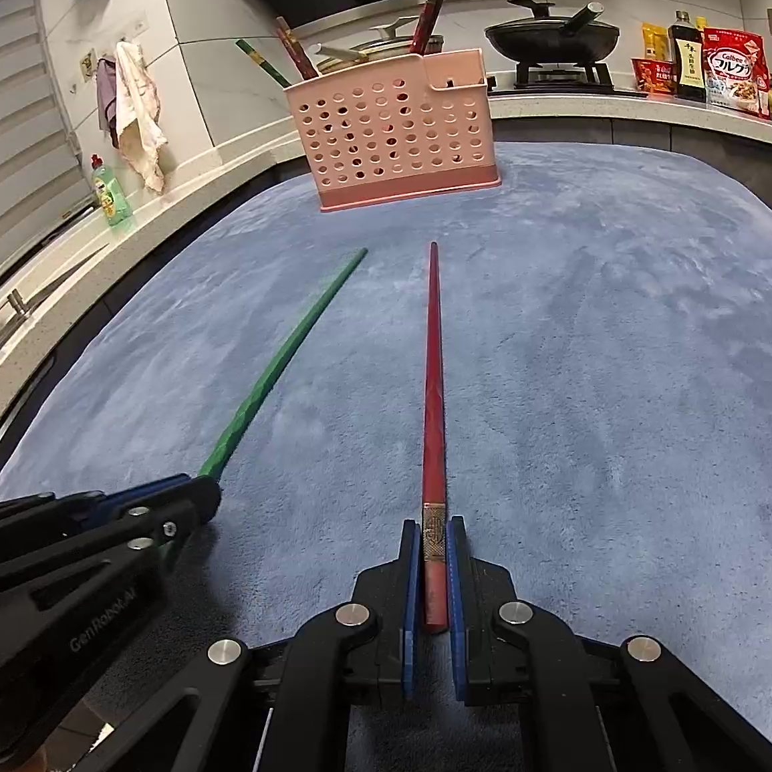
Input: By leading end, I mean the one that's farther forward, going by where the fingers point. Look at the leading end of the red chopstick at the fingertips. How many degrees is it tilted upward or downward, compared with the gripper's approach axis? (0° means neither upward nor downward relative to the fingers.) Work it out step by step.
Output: Ends: upper (434, 242); lower (433, 633)
Axis, lower to upper (right, down, forward): [0.08, -0.67, 0.74]
Fingers: [0.11, -0.15, 0.98]
Result: Upward by 33 deg.
